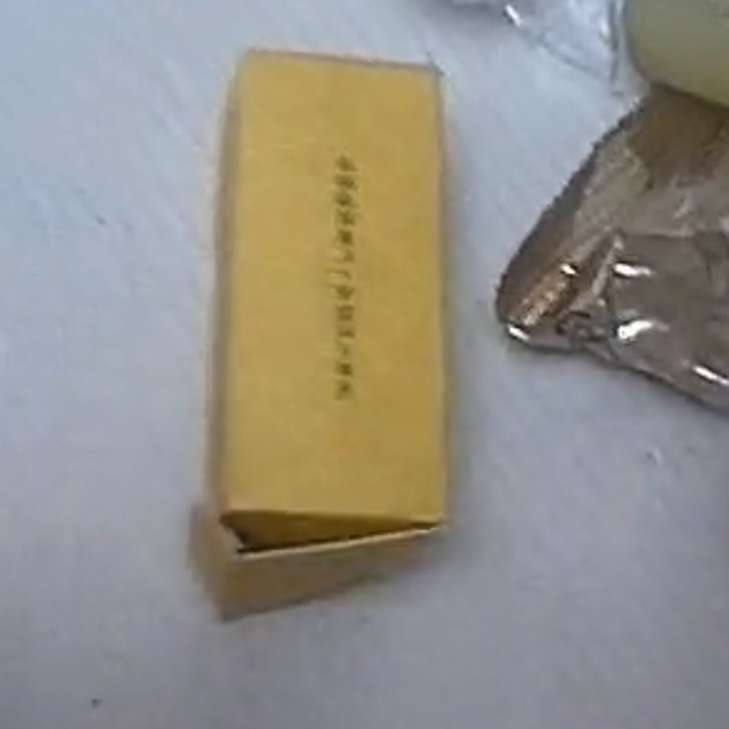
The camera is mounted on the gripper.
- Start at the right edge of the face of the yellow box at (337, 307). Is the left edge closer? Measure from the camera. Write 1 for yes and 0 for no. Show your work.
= Normal (right, down, forward): x=0.18, y=-0.31, z=-0.94
Result: 1
